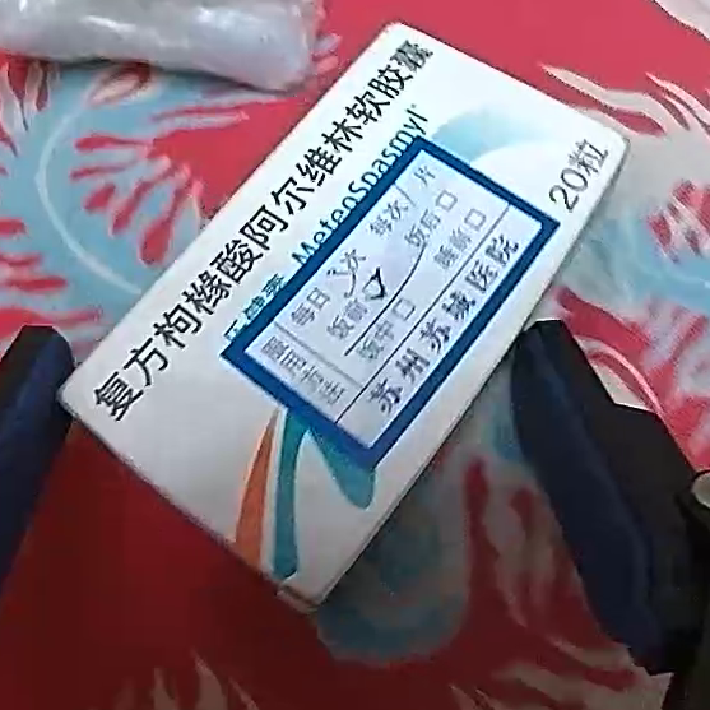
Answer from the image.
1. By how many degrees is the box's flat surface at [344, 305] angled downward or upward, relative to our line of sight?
Upward by 24 degrees.
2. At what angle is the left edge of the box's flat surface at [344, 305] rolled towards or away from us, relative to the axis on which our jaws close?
Away from us by 5 degrees.
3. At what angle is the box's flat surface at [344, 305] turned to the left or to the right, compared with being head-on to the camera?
To the left by 2 degrees.
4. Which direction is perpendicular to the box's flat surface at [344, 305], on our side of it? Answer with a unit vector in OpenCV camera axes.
x=-0.02, y=-0.34, z=-0.94
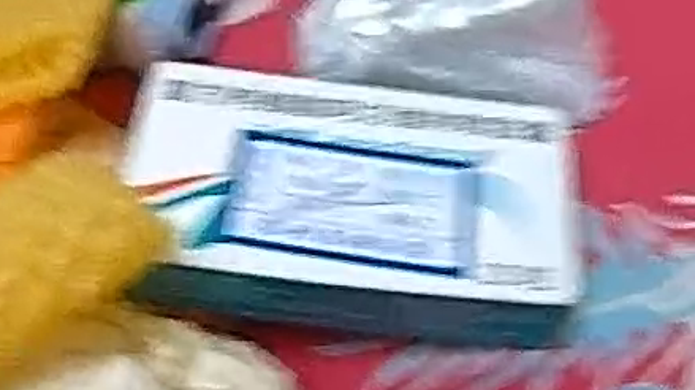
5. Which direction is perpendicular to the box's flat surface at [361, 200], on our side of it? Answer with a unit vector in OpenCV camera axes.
x=0.09, y=-0.56, z=-0.82
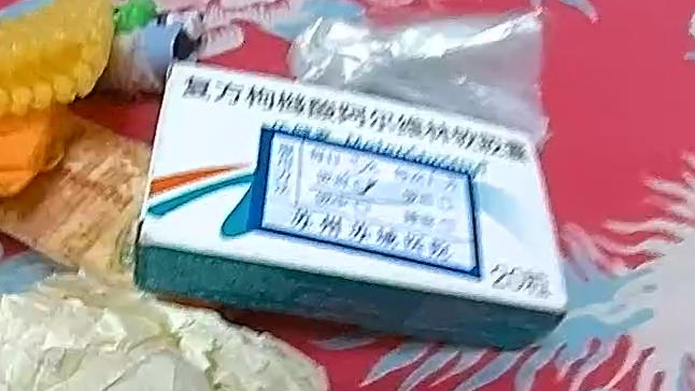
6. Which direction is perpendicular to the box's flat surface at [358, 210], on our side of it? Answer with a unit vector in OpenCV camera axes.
x=0.28, y=-0.60, z=-0.75
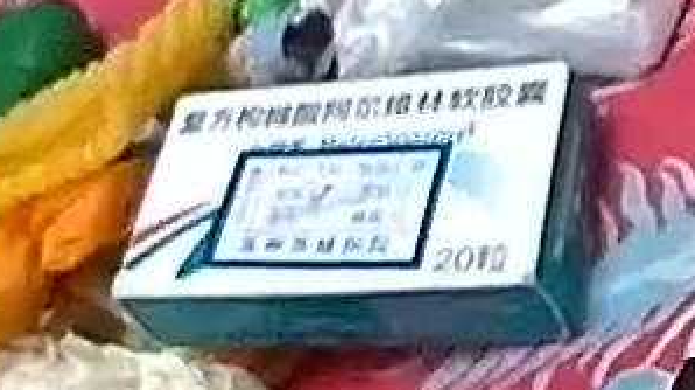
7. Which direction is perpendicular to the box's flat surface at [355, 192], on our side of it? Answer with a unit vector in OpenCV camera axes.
x=-0.41, y=-0.59, z=-0.70
